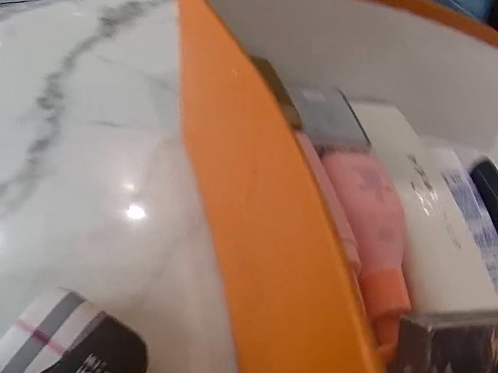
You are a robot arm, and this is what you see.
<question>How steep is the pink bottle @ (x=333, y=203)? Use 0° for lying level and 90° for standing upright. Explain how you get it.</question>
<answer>Ends: lower (x=361, y=279); upper (x=299, y=130)
Axis, upper to lower (right, down, forward): (0.25, 0.77, -0.59)
Up: (0.17, -0.67, -0.72)
Result: 3 deg</answer>
